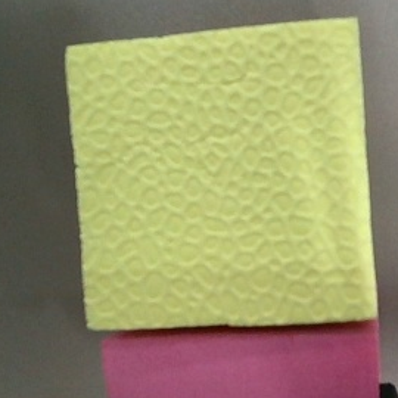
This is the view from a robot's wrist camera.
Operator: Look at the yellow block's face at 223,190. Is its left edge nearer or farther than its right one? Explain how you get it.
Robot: Normal (right, down, forward): x=-0.33, y=0.02, z=-0.94
Result: farther
